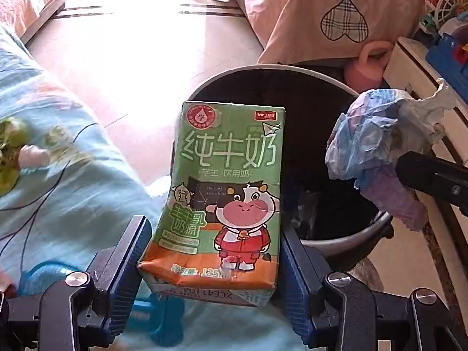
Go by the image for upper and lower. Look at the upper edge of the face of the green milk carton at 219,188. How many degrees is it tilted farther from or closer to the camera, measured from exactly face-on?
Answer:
farther by 24°
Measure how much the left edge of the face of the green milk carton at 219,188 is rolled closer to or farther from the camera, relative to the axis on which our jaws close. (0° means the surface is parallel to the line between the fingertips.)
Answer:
farther by 5°
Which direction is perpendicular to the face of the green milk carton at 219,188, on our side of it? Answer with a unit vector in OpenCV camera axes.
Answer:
[0.00, -0.44, -0.90]
